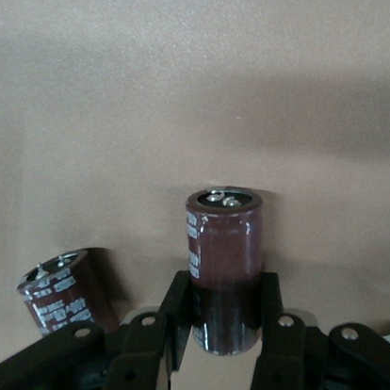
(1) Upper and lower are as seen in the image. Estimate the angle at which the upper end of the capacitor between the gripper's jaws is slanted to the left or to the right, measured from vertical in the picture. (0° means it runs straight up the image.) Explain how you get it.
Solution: Ends: upper column 225, row 187; lower column 227, row 355
Result: 1 degree left
